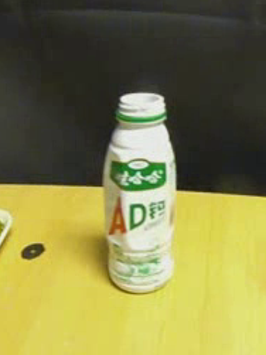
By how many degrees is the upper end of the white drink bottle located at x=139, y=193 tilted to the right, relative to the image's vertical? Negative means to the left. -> 1
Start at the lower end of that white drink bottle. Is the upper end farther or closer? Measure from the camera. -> closer
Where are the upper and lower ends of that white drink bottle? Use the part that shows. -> x=144, y=94 and x=140, y=292
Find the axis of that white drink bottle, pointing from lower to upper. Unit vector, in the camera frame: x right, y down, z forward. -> x=0.00, y=-0.94, z=-0.33
